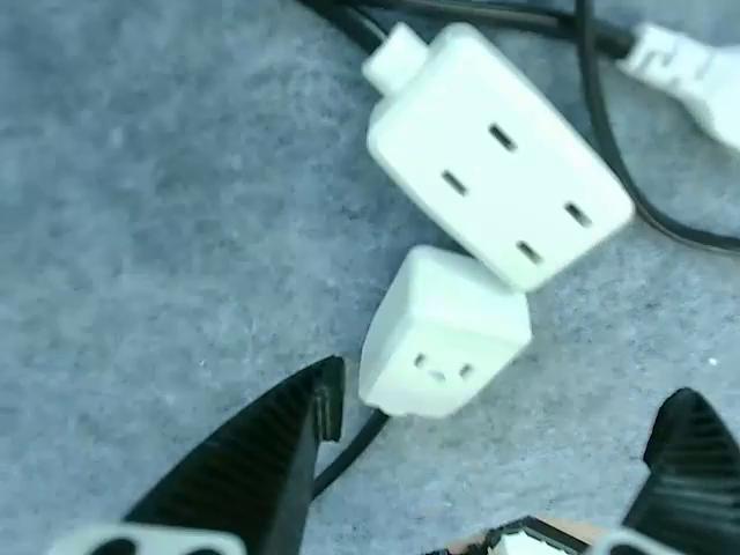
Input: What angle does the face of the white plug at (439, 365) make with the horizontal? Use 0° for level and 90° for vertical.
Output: 11°
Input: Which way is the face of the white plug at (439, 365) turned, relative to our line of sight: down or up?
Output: Down
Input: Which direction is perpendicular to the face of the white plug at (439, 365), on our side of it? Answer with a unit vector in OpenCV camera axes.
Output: x=-0.02, y=0.71, z=-0.71
